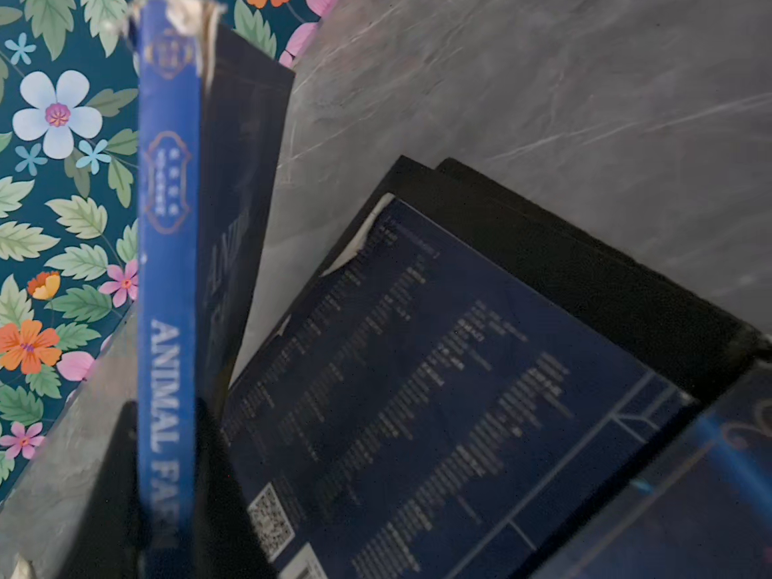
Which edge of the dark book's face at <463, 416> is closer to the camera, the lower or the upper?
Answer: The lower edge
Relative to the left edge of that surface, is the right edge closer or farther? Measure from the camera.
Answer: Closer
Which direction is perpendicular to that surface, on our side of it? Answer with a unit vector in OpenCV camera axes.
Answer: (-0.50, -0.31, -0.81)
